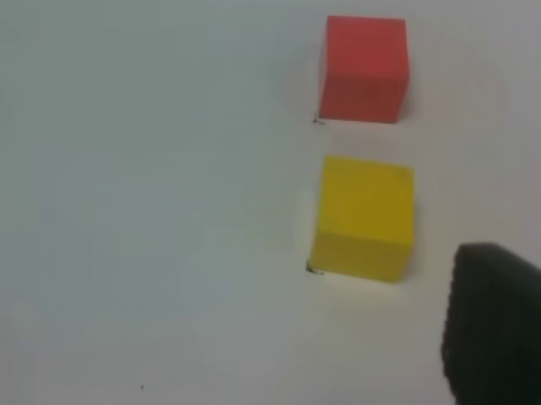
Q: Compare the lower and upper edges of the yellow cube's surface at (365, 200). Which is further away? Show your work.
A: Normal (right, down, forward): [0.06, -0.51, -0.86]
Result: the upper edge
